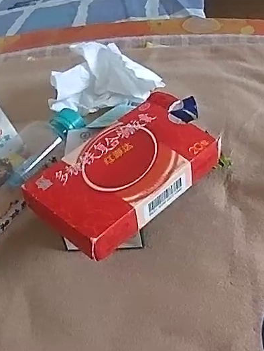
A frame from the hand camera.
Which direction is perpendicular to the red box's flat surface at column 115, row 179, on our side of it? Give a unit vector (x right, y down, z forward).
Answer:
x=-0.02, y=-0.71, z=-0.70
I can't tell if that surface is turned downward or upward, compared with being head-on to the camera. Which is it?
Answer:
up
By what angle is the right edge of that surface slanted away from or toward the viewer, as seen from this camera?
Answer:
toward by 4 deg
